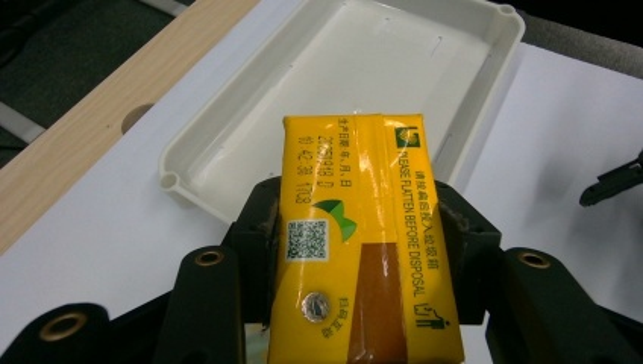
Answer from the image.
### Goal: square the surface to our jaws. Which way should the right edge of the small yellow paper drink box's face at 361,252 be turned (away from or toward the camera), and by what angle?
turn it 1 deg toward the camera

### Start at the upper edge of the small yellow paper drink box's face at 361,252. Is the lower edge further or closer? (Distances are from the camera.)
closer

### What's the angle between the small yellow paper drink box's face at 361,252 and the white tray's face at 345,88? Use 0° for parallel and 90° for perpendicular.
2 deg

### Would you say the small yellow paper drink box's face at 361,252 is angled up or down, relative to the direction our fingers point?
up

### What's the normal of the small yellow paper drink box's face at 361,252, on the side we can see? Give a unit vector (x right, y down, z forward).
x=0.01, y=-0.43, z=-0.90

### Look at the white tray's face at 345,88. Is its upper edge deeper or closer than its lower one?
deeper

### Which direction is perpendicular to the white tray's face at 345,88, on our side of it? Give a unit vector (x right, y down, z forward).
x=-0.03, y=-0.42, z=-0.91

